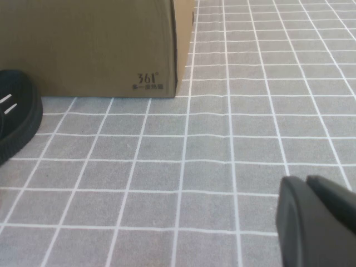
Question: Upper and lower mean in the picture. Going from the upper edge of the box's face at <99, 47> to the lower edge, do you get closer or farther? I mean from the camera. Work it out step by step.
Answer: Normal (right, down, forward): [-0.10, 0.64, -0.76]
Result: Farther.

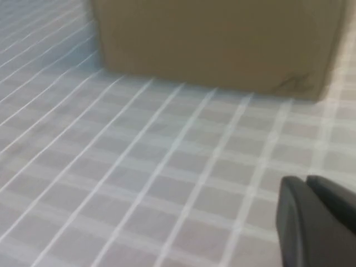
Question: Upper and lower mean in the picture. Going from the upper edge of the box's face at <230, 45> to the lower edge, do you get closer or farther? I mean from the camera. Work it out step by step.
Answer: Normal (right, down, forward): [-0.43, 0.58, -0.69]
Result: Farther.

